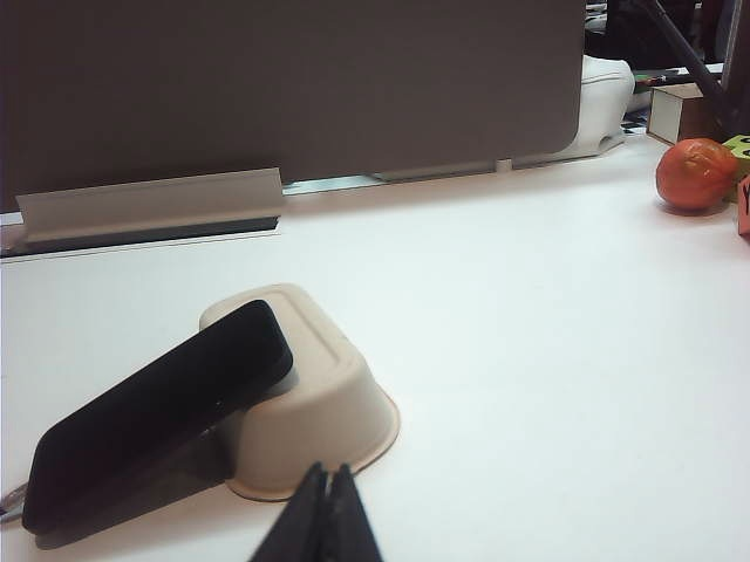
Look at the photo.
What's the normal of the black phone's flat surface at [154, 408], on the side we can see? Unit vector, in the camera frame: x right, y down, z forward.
[-0.40, -0.69, -0.60]
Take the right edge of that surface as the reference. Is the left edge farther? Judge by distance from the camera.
yes
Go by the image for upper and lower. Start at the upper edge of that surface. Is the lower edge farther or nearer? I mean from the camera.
nearer
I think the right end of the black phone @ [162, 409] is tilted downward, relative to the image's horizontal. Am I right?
no
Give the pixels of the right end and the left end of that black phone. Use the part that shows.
[283, 325] and [14, 513]
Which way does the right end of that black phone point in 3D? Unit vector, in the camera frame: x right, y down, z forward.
[0.81, -0.57, 0.12]
